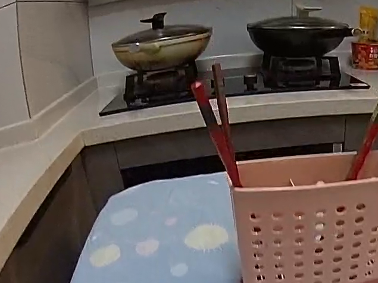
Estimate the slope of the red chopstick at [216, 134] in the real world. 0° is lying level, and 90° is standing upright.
68 degrees
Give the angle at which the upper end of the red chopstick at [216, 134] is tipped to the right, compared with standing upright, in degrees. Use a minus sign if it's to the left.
-16
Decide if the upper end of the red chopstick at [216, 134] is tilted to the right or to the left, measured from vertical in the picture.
left
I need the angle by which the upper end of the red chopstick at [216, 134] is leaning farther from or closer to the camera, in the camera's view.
closer by 35 degrees
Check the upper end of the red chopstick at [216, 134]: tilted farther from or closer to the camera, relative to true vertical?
closer
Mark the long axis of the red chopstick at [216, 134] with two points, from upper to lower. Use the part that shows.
[194, 82] and [240, 187]
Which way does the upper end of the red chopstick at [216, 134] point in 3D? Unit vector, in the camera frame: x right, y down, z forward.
x=-0.39, y=-0.74, z=-0.54
